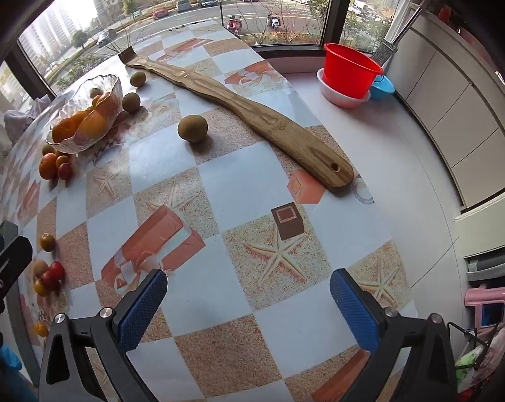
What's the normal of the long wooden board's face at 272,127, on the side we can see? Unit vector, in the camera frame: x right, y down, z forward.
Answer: (-0.01, -0.36, -0.93)
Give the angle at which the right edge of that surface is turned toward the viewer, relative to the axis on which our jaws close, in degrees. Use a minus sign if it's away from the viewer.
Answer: 2
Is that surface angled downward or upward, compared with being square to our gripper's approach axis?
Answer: Upward.
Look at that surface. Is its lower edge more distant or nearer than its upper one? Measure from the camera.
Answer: Nearer.
